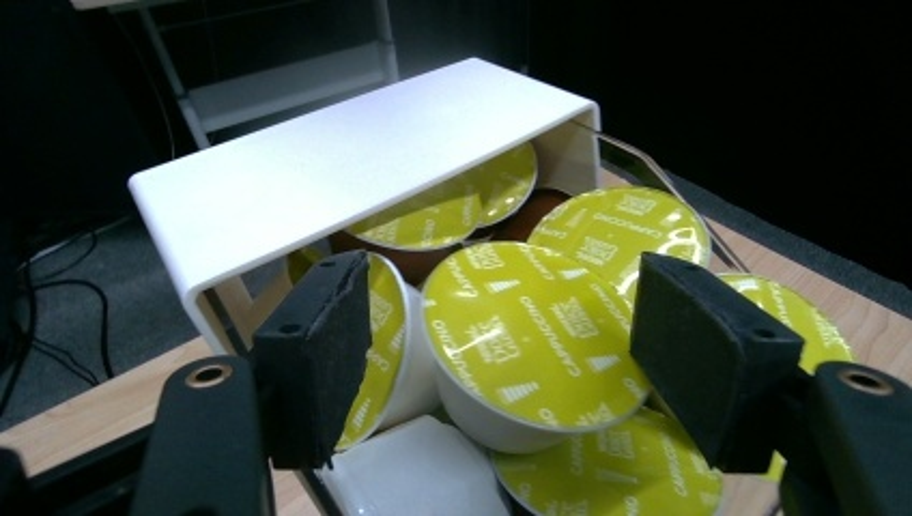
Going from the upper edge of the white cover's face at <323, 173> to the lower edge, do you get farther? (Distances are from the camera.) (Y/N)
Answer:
N
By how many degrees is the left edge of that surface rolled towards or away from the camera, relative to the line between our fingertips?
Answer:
2° away
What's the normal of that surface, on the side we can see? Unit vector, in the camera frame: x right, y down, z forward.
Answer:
[-0.04, -0.73, -0.68]
